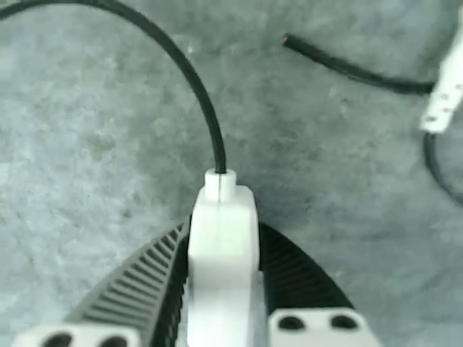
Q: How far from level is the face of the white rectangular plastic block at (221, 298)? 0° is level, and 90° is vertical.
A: 4°
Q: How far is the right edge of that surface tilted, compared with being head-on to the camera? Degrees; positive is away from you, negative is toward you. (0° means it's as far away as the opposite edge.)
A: -7
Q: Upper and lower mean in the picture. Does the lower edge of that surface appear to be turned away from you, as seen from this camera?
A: Yes
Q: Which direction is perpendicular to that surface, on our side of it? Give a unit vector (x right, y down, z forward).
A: (-0.07, 0.26, -0.96)
